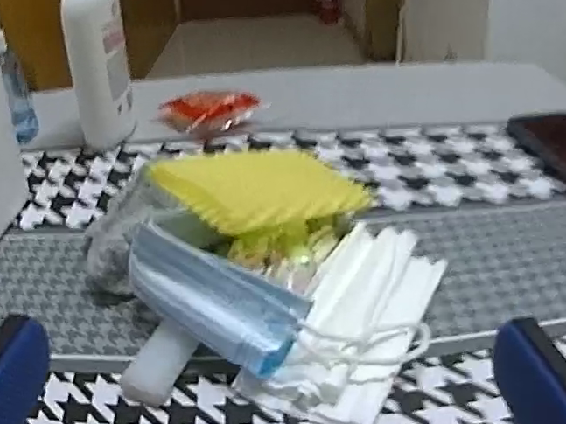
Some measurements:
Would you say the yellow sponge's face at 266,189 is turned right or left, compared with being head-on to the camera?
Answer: right
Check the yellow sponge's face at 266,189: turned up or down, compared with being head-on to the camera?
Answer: up
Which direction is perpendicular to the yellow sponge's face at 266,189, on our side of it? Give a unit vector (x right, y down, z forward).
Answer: [0.28, -0.83, -0.49]
